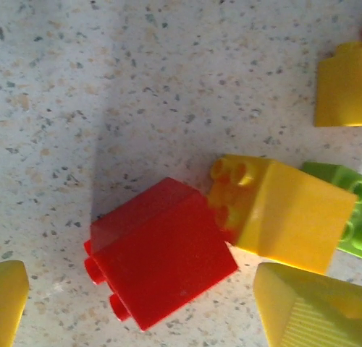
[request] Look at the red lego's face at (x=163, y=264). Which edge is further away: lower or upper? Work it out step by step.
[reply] Normal (right, down, forward): x=0.31, y=0.08, z=-0.95
Result: lower
